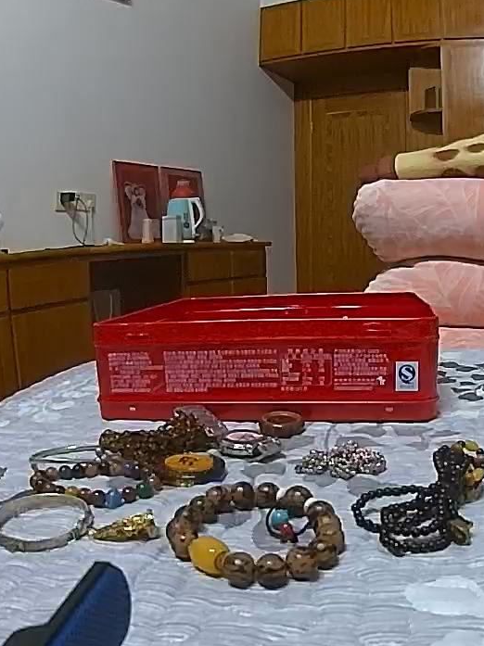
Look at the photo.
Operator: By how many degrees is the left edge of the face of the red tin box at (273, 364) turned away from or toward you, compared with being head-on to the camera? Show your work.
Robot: Normal (right, down, forward): x=-0.22, y=0.11, z=-0.97
Result: 10° away from me
